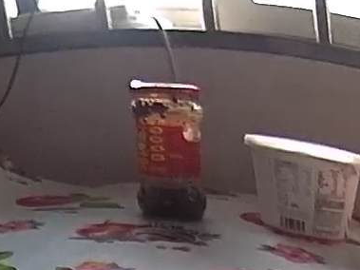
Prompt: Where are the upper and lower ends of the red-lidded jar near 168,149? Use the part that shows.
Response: 159,80 and 175,219

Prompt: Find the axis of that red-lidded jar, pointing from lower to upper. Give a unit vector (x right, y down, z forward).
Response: x=-0.05, y=-1.00, z=-0.04

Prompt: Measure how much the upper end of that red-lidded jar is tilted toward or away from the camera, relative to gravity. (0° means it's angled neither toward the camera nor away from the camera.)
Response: 1 degree away

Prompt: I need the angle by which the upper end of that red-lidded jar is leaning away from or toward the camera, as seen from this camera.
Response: 4 degrees toward

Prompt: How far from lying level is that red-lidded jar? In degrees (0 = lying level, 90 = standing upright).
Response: 87 degrees

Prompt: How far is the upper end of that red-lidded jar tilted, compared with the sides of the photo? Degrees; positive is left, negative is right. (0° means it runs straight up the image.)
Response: 7

